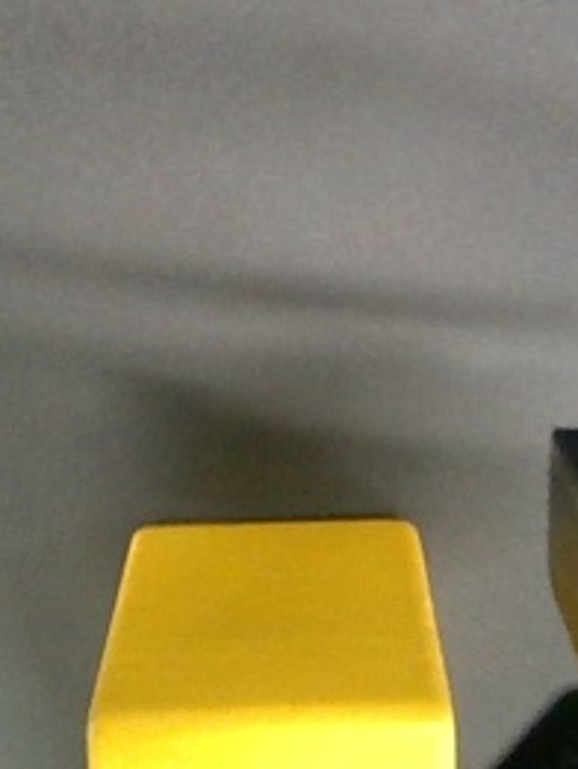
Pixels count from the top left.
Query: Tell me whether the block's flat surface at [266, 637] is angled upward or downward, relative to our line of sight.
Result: Up.
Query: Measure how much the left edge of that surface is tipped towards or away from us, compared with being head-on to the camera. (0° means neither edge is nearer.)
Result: Away by 2°.
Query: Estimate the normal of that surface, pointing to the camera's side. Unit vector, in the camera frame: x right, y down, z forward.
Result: (-0.01, -0.90, -0.43)
